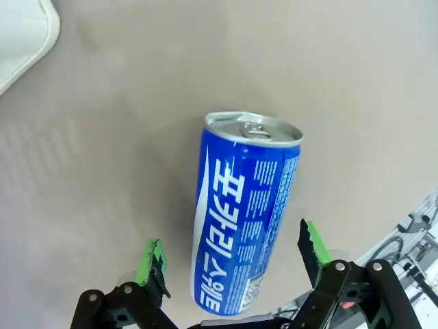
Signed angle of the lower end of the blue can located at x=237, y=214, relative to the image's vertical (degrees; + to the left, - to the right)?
9

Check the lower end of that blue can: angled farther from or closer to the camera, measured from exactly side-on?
farther from the camera

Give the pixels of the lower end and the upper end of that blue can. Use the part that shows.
x=219, y=315 and x=252, y=113

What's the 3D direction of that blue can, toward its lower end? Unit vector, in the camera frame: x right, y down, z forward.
[-0.09, 0.91, 0.40]

